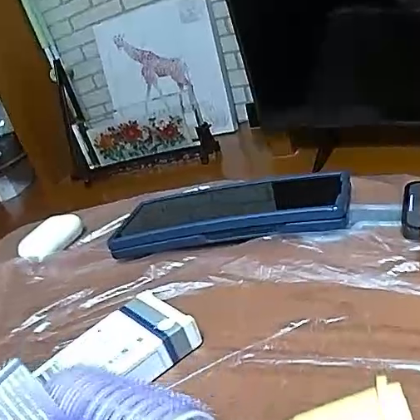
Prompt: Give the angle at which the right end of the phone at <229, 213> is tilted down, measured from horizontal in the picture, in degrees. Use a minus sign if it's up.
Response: -9

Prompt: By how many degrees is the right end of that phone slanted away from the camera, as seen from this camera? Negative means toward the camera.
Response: -17

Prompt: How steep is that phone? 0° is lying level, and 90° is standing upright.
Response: 0°

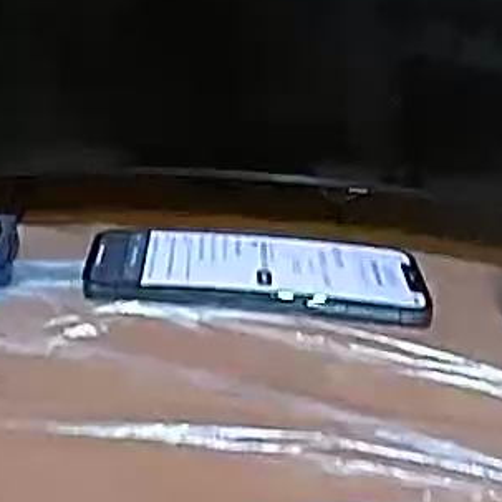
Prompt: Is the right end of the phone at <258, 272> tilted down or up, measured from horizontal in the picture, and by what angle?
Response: 5° down

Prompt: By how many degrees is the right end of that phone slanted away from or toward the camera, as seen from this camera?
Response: 1° toward

